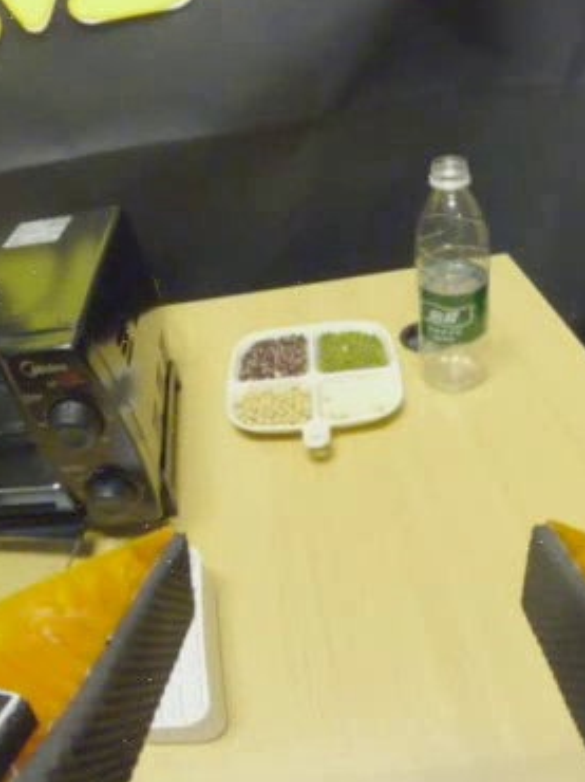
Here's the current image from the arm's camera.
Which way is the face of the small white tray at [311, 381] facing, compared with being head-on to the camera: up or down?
Up.
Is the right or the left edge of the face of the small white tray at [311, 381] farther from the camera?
Left.
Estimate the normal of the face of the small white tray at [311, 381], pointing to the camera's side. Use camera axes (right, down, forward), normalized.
x=-0.16, y=-0.74, z=-0.65
